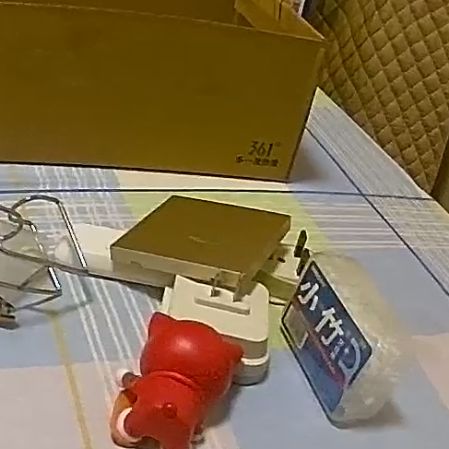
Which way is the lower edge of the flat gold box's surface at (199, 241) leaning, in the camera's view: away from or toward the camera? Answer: Toward
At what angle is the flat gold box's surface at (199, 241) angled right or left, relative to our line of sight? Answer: 0°
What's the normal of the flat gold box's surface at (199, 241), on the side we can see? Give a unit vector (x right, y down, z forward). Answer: (0.02, -0.91, -0.42)
